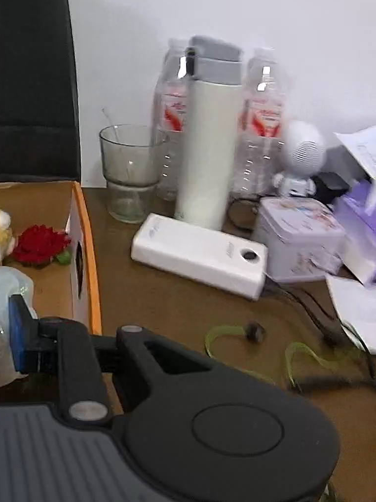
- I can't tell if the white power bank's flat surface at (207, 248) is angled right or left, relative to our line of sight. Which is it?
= Right
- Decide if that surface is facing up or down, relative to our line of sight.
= Up
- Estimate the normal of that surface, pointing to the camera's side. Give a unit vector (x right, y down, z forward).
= (0.16, -0.77, -0.61)
